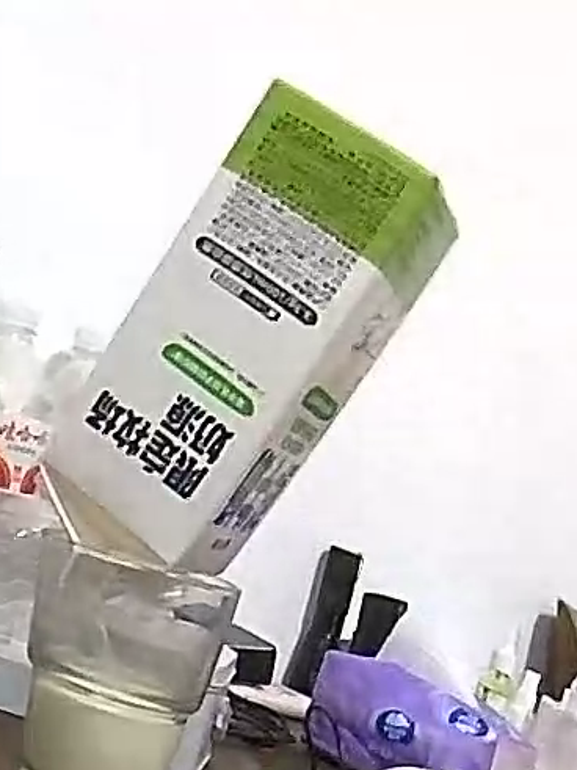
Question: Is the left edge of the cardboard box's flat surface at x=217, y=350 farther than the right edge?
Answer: yes

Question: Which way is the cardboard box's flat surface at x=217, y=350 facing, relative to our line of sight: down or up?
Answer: up

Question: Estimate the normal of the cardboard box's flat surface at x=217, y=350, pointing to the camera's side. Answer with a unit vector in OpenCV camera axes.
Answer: (-0.22, -0.15, -0.96)

